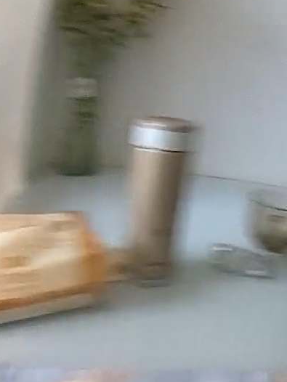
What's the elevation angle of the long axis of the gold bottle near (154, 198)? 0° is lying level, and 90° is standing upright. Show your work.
Ends: upper (167, 117); lower (146, 281)
Axis, lower to upper (right, down, forward): [0.09, -0.96, -0.27]
Up: [0.10, -0.95, -0.29]
Result: 89 degrees
